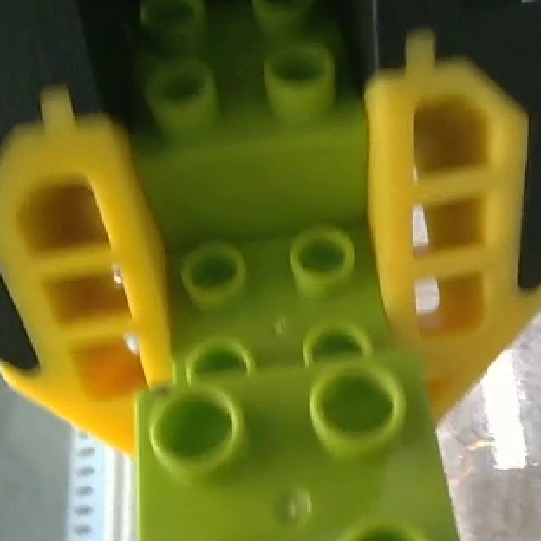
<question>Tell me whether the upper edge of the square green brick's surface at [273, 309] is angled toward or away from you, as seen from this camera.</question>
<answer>away from me</answer>
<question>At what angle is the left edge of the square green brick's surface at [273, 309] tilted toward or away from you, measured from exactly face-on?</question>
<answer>away from me by 7 degrees</answer>
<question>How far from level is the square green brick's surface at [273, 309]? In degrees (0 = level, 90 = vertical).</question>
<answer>40 degrees</answer>
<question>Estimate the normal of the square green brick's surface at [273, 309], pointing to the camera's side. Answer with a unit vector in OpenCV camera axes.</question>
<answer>[-0.11, -0.47, -0.88]</answer>
